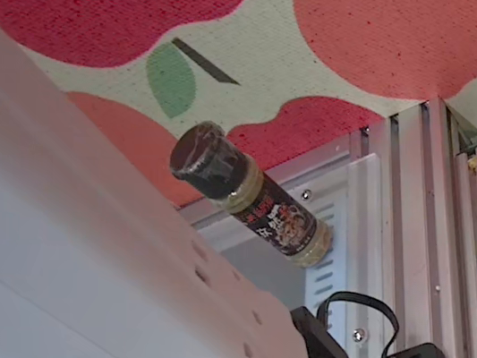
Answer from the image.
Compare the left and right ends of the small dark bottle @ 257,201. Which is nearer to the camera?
the left end
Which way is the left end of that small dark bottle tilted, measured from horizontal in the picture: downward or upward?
upward
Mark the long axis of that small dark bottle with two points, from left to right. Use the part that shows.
179,138 and 324,256
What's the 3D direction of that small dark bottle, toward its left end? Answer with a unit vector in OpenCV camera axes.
(-0.70, -0.57, -0.43)
